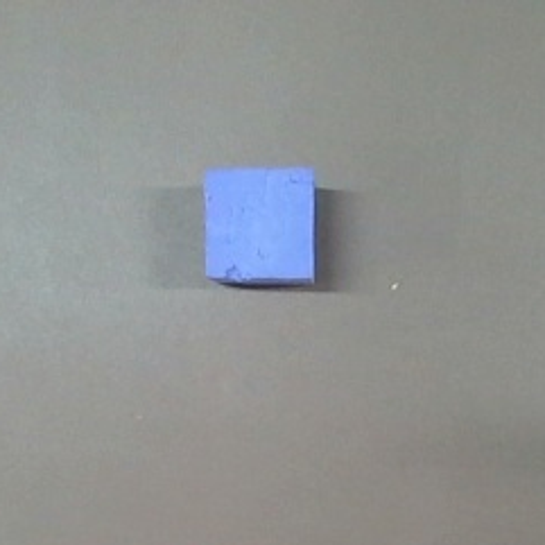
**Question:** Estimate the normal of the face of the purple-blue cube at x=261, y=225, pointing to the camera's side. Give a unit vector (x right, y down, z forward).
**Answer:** [-0.04, -0.04, -1.00]

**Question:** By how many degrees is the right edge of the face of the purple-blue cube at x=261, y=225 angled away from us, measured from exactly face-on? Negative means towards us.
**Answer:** -3

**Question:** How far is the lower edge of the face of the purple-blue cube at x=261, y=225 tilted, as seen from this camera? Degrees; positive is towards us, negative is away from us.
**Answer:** 5

